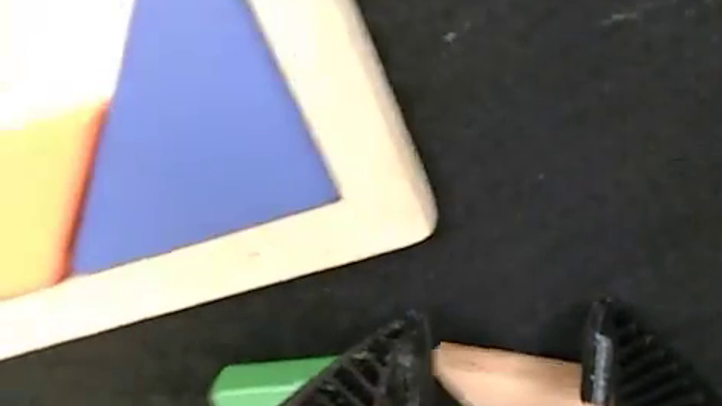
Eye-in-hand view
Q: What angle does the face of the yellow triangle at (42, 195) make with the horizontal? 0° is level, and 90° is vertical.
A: 3°.
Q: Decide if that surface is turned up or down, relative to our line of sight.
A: Down.
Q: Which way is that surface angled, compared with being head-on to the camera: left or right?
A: Left.
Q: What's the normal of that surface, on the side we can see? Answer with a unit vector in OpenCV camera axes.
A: (-0.22, 0.37, -0.90)
